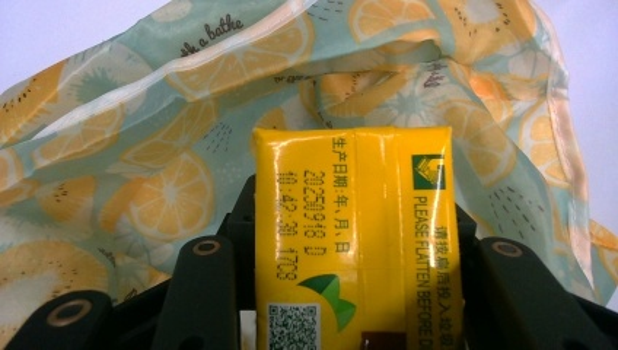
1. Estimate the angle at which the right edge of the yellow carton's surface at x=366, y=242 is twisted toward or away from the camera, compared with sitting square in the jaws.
Away from the camera by 1 deg.
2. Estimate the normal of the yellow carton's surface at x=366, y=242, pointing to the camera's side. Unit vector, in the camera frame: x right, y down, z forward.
[0.02, -0.09, -1.00]
